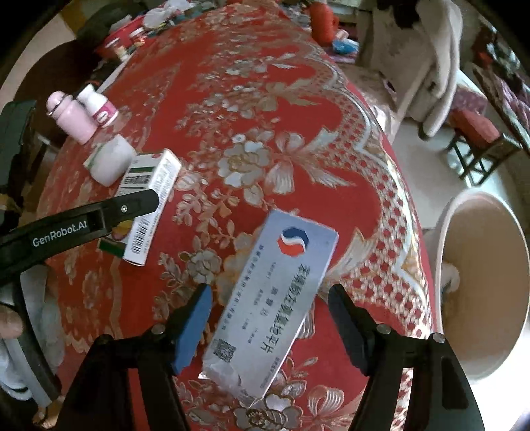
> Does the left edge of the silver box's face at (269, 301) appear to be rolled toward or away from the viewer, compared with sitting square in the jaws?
away from the viewer
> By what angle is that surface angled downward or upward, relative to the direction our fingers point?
upward by 33 degrees
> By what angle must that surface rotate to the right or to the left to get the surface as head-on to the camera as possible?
turn it to the right by 12 degrees
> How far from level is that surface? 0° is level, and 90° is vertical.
2 degrees
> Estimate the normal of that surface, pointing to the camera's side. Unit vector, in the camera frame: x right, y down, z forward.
x=-0.22, y=-0.39, z=-0.89
